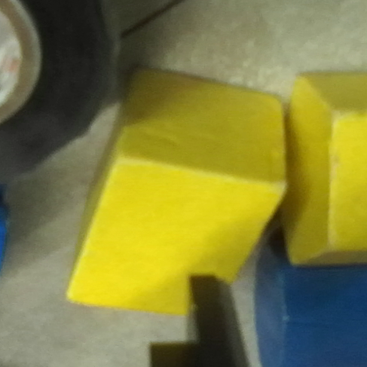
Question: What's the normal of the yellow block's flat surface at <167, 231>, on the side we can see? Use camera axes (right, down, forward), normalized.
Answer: [0.13, 0.65, -0.75]

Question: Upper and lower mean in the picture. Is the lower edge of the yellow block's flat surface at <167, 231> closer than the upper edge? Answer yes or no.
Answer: no

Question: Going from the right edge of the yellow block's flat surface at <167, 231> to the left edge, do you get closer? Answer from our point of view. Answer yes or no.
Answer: yes

